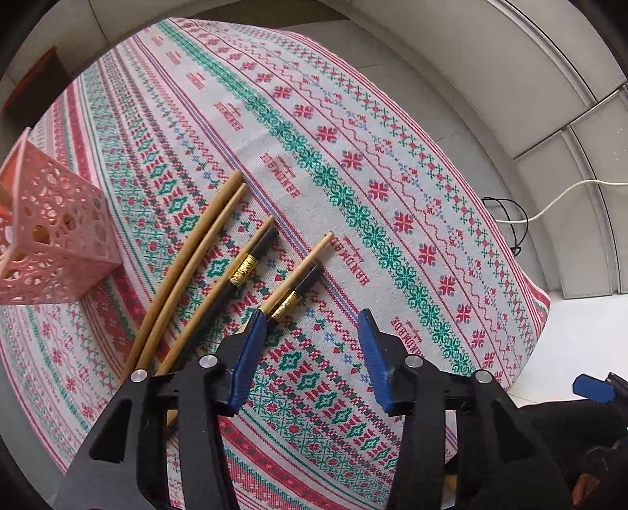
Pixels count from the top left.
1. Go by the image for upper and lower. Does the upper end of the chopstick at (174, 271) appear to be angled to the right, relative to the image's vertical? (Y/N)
Y
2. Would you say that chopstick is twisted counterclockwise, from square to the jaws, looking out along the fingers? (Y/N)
N
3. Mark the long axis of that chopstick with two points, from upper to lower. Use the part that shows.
(241, 172) and (125, 378)
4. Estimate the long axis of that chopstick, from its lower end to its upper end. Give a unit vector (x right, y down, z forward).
[0.51, -0.84, 0.19]
